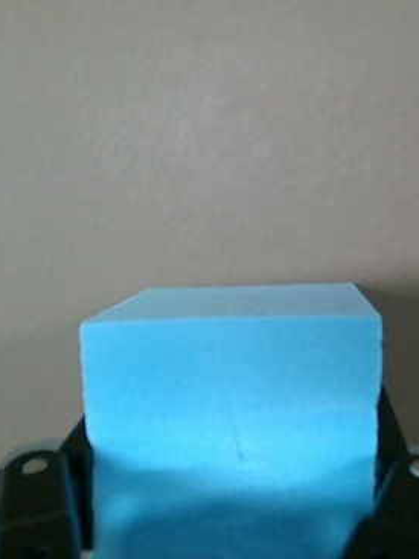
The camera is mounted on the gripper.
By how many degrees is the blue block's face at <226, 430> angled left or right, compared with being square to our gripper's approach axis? Left by 1 degree
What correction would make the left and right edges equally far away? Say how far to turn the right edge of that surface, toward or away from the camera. Turn it away from the camera by 7 degrees
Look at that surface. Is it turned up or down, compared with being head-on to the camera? Down
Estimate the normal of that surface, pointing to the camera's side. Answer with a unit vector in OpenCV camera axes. x=-0.15, y=0.16, z=-0.98
